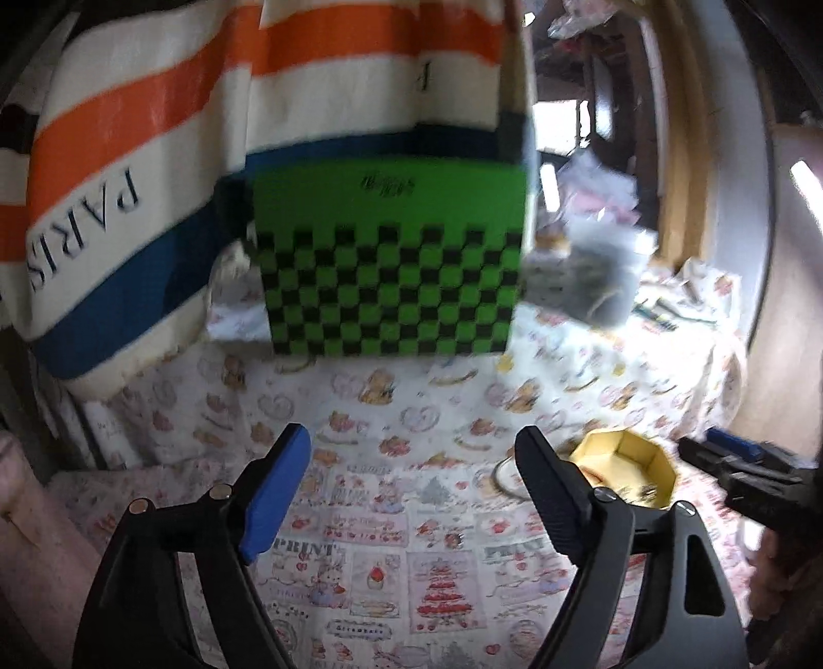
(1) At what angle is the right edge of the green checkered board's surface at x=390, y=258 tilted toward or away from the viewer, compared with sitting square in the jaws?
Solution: 2 deg away
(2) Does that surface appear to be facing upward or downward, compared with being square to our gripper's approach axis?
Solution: down
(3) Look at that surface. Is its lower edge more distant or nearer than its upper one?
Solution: more distant
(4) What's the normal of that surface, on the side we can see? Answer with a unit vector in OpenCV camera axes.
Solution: [0.05, 0.47, -0.88]
